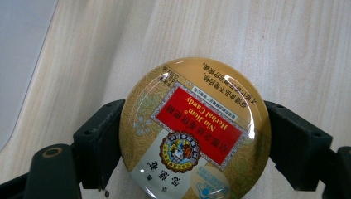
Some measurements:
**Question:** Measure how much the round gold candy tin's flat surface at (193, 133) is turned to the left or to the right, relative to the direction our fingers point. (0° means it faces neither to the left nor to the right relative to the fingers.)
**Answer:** 1 degree to the left

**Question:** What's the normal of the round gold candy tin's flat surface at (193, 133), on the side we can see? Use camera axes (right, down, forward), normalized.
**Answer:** x=-0.01, y=-0.12, z=-0.99

